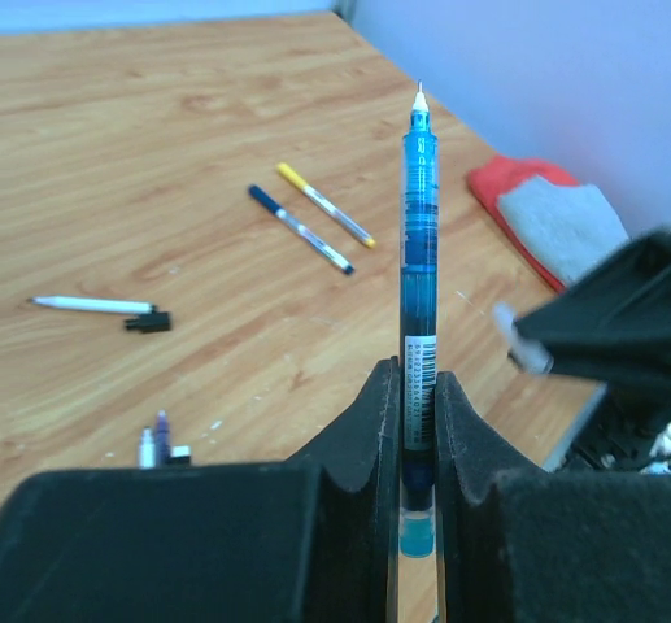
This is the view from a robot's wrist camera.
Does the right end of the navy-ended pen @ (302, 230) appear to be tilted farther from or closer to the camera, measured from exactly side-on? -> closer
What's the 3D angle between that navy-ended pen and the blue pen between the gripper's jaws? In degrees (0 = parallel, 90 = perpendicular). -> 52°
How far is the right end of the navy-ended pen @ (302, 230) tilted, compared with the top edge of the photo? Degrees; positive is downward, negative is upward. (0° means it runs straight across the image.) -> 40
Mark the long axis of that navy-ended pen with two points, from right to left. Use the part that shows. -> (352, 272) and (249, 186)
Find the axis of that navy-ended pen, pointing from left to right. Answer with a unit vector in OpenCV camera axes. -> (0.74, 0.63, -0.24)
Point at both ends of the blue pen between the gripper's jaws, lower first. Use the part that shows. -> (417, 556) and (421, 83)
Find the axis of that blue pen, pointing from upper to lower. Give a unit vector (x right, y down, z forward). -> (0.00, 1.00, 0.03)
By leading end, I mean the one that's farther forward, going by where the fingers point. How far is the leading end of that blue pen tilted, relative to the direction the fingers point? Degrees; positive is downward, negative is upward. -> -42
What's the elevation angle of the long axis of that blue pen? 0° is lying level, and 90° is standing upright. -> 37°
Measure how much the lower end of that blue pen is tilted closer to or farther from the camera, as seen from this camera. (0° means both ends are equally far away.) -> farther by 3°
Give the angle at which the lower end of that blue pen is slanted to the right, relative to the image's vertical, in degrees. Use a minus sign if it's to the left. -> -1
